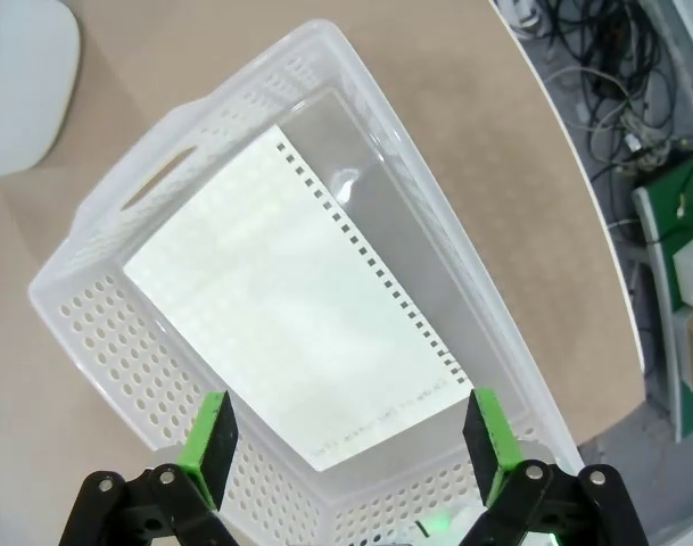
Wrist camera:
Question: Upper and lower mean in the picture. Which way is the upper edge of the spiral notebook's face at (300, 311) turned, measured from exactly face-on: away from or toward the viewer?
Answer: toward

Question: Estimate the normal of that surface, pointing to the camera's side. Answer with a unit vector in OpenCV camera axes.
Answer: [-0.05, 0.32, -0.95]

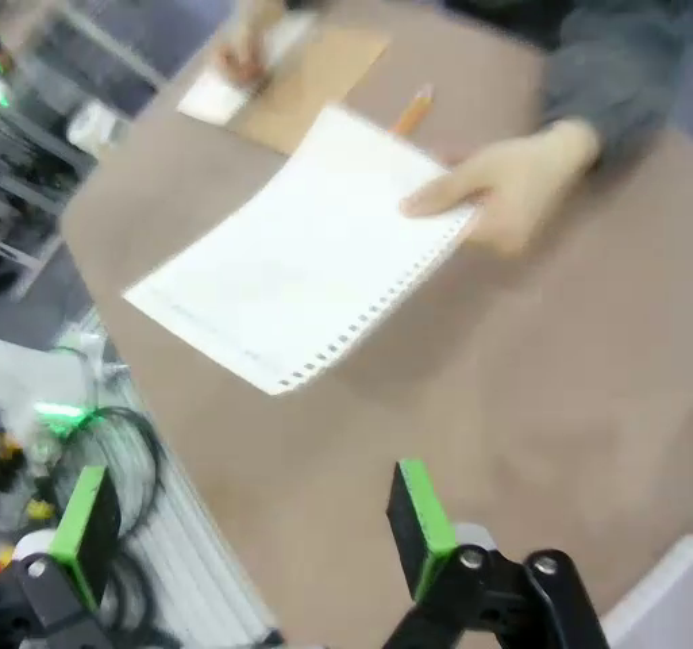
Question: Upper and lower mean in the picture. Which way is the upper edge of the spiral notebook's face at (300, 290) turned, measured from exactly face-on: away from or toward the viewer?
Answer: away

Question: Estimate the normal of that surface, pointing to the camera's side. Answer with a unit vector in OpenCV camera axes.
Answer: [0.00, -0.64, -0.76]

